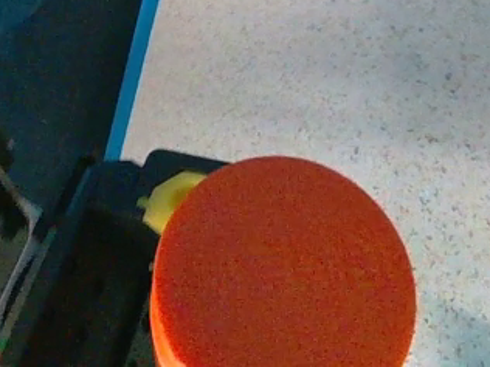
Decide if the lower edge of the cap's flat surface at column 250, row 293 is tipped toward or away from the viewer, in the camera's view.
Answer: toward the viewer
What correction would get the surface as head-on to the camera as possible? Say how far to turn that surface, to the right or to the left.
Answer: turn it 6° to the right
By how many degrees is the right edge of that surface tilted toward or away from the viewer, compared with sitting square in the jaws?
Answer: 7° toward the viewer
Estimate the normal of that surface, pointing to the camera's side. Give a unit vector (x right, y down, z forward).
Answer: x=-0.11, y=-0.43, z=-0.90
